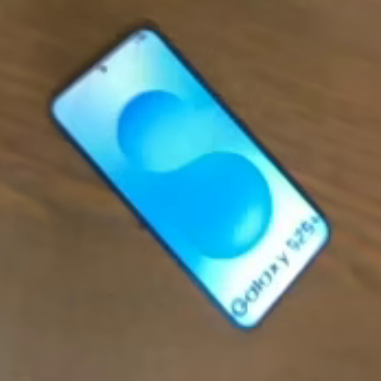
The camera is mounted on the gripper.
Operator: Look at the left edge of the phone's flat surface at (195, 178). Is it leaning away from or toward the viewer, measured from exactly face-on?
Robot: toward the viewer
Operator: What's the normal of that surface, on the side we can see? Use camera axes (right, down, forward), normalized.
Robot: x=0.23, y=-0.07, z=-0.97
